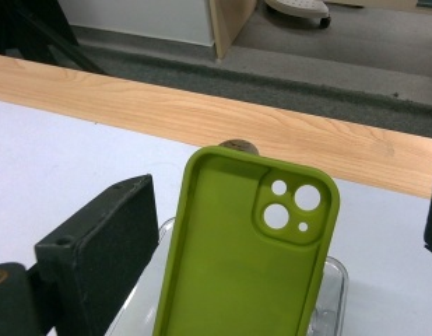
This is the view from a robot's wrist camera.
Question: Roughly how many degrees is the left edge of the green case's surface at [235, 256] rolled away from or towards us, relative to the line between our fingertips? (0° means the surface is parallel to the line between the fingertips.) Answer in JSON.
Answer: {"direction": "away", "degrees": 8}

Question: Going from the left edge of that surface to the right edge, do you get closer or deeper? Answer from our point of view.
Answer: Closer

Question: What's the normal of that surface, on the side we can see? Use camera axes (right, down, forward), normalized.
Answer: (-0.29, 0.02, -0.96)

